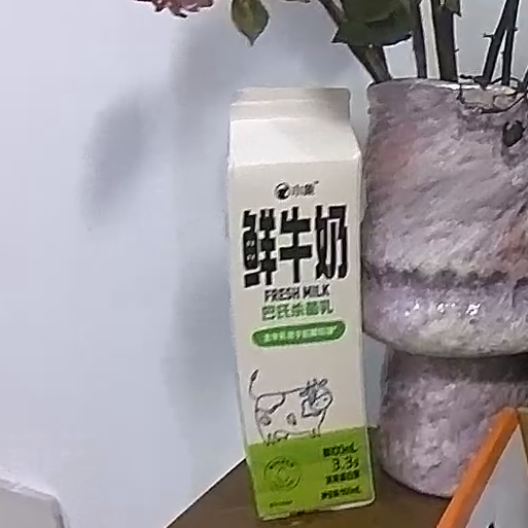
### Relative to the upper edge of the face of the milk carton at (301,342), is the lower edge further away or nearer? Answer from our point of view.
Further away

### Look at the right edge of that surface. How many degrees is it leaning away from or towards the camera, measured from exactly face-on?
7 degrees away

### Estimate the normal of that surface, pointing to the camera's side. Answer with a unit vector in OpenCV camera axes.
x=0.06, y=0.18, z=-0.98

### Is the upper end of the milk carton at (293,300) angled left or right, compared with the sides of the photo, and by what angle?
2 degrees left

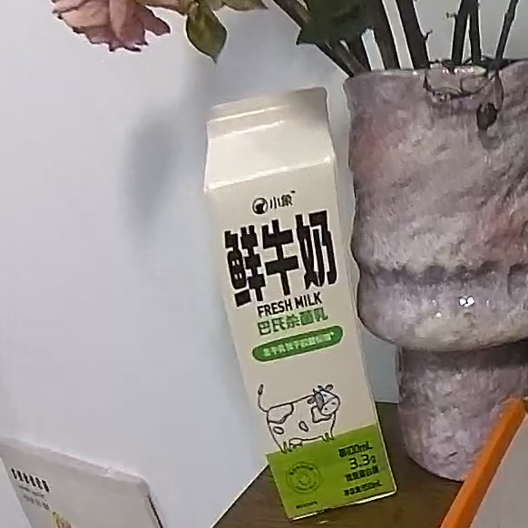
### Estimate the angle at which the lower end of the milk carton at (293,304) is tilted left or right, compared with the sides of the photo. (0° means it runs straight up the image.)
11 degrees right

